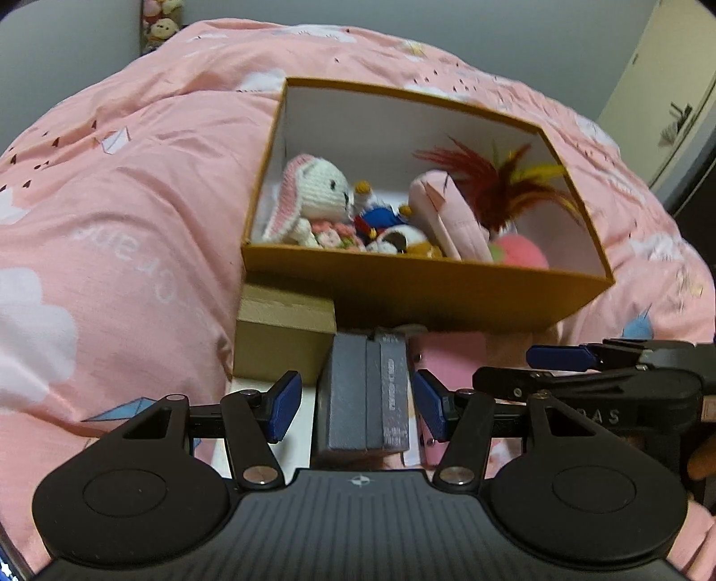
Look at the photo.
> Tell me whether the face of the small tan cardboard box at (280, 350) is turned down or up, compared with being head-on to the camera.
Down
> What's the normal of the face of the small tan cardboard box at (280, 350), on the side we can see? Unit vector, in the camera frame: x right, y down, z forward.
(0.12, 0.63, -0.76)
